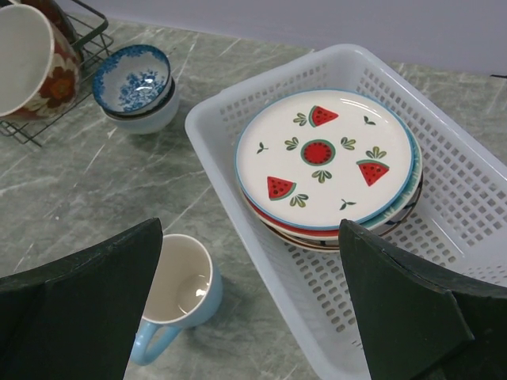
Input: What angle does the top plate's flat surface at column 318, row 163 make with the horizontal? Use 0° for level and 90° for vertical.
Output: 6°
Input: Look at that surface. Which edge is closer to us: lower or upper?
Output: the lower edge
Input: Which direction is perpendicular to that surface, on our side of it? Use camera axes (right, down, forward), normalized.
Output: x=-0.19, y=-0.51, z=-0.84
